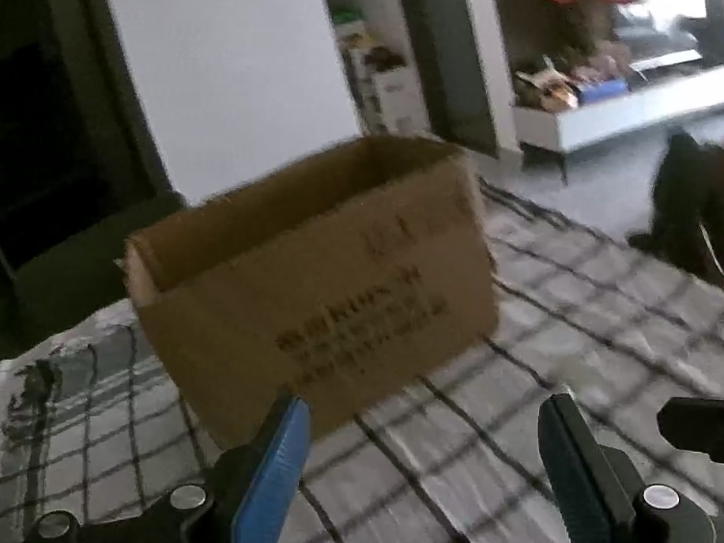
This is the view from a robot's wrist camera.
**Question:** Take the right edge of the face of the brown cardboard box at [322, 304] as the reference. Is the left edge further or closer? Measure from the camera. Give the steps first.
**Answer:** Normal (right, down, forward): (0.43, 0.35, -0.83)
Result: Closer.

